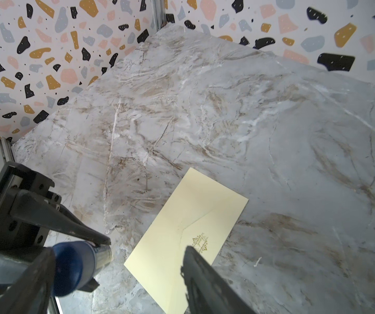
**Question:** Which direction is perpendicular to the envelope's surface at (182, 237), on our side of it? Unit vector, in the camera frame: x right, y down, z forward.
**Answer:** (0.01, -0.50, -0.87)

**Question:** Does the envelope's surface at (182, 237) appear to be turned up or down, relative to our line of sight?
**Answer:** up

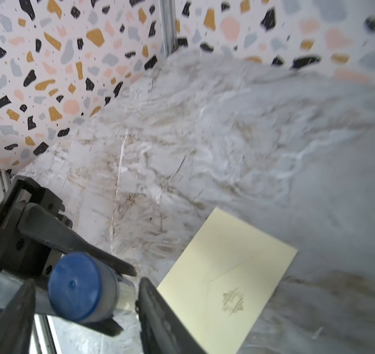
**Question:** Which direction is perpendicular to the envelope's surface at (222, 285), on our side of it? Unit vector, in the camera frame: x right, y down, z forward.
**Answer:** (-0.03, -0.58, -0.82)

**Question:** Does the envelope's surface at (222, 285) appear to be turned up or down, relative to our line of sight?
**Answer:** up

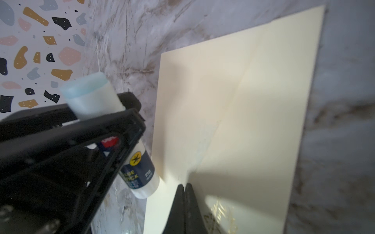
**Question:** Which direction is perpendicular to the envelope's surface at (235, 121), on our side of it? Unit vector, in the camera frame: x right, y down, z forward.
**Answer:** (-0.67, -0.02, -0.74)

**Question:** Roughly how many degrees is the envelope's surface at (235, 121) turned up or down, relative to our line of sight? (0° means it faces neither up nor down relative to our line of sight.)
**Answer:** 0 degrees

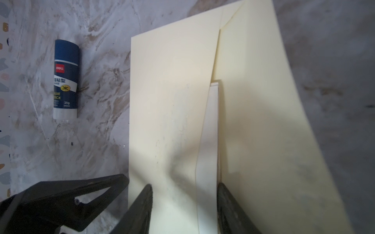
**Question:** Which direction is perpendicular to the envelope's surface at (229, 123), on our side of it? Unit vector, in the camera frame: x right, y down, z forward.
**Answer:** (-0.44, 0.03, -0.90)

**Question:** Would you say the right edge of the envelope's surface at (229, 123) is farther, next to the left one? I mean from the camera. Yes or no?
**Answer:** no

